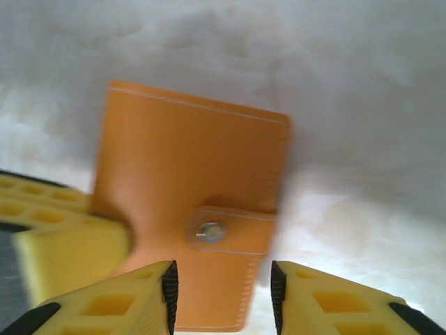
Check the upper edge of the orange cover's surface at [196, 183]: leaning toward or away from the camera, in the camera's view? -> Toward.
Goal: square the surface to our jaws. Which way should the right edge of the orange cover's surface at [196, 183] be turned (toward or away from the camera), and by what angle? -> Turn it toward the camera by 6 degrees.
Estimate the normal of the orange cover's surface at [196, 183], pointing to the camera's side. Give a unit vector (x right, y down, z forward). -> (0.10, 0.21, -0.97)
